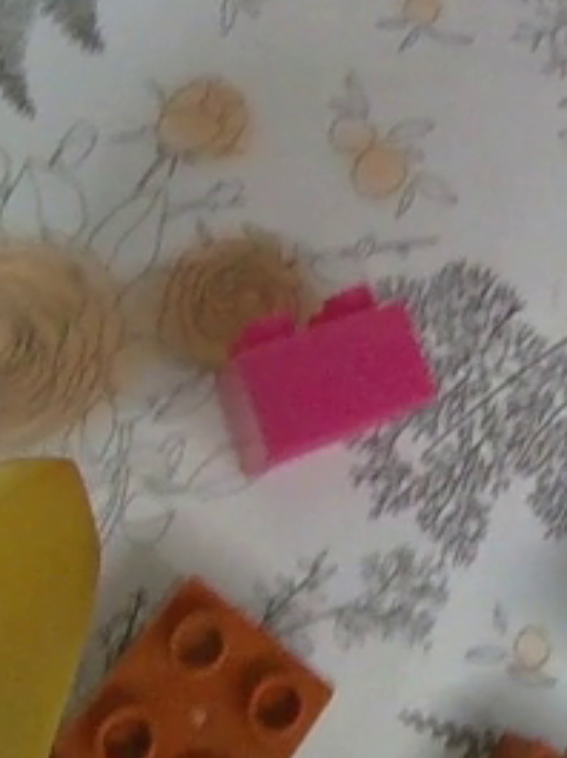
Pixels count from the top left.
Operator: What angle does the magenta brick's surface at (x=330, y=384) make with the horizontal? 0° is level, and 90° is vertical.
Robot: 0°
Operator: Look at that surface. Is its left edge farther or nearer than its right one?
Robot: nearer
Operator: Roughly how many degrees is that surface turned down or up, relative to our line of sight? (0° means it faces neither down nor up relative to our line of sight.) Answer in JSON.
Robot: {"direction": "up", "degrees": 8}
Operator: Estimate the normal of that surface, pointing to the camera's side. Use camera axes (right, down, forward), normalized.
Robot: x=0.16, y=-0.15, z=-0.98
